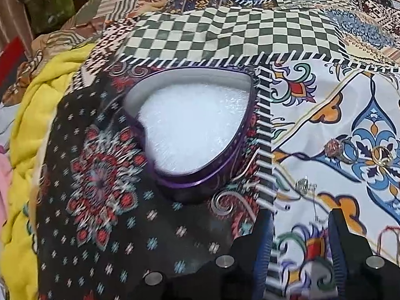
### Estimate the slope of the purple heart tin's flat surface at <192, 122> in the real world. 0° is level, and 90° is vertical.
9°

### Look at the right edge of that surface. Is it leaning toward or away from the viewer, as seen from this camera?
Toward the viewer

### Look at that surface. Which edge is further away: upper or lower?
The upper edge

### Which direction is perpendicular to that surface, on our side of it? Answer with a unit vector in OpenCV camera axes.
[-0.26, -0.58, -0.77]

